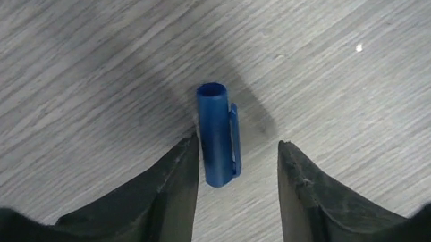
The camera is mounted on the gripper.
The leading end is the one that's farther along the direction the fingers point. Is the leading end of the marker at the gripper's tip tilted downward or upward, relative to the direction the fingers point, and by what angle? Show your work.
Ends: upper (212, 82); lower (227, 186)
Axis, lower to upper (right, down, forward): [-0.12, -0.81, -0.58]
Fingers: [0.04, -0.80, 0.60]
Result: Upward by 73 degrees
